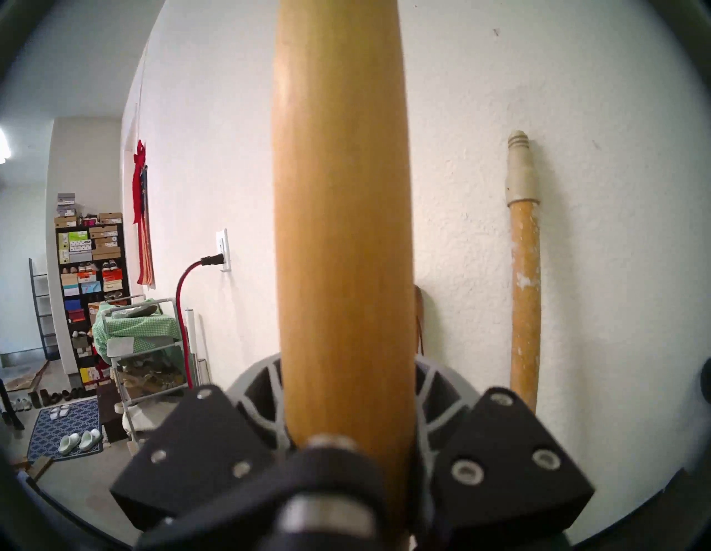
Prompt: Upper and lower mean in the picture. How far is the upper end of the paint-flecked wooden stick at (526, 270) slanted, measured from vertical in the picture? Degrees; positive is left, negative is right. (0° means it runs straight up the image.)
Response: 2

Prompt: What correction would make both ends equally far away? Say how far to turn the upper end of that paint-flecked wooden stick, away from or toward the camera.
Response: turn it 7° toward the camera

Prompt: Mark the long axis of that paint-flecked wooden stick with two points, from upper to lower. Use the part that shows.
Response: (515, 131) and (523, 410)

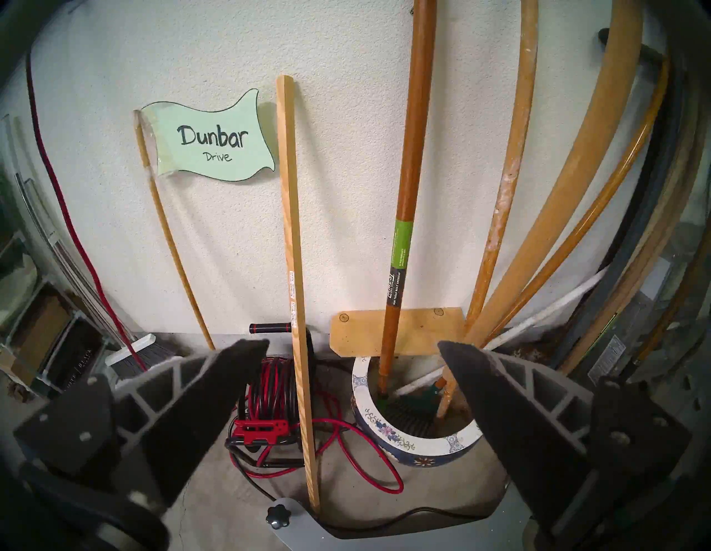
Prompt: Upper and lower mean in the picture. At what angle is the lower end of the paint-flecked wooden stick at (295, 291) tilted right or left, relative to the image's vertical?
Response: 4° right

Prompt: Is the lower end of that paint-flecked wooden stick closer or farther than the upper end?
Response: farther

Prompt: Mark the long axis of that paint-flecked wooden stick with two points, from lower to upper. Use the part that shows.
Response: (317, 513) and (286, 75)

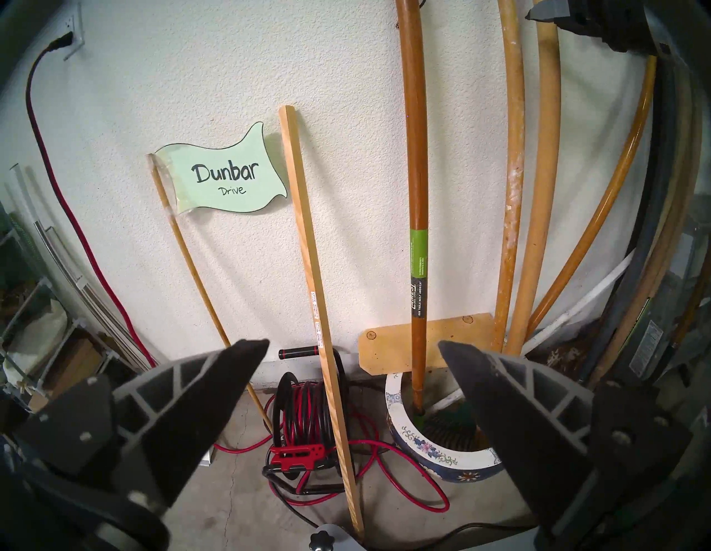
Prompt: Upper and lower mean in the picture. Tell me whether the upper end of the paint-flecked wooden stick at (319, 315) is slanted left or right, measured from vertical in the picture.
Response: left

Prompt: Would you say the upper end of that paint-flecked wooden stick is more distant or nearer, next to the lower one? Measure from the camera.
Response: nearer

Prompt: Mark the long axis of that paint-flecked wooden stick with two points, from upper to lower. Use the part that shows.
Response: (287, 105) and (362, 540)

